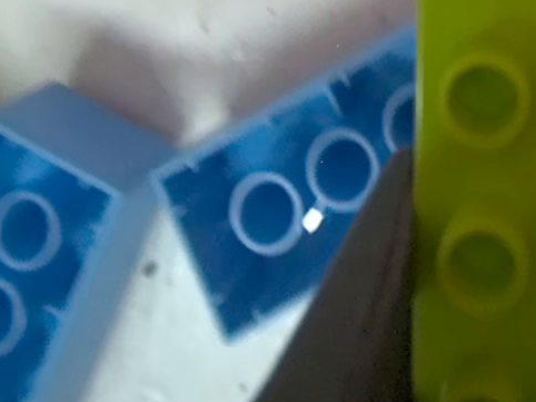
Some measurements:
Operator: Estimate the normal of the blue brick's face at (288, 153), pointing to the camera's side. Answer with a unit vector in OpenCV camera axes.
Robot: x=-0.39, y=0.37, z=-0.84
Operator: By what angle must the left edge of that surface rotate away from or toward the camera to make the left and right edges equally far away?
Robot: turn it toward the camera by 23 degrees
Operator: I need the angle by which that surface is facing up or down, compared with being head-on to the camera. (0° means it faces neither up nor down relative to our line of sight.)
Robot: down by 21 degrees
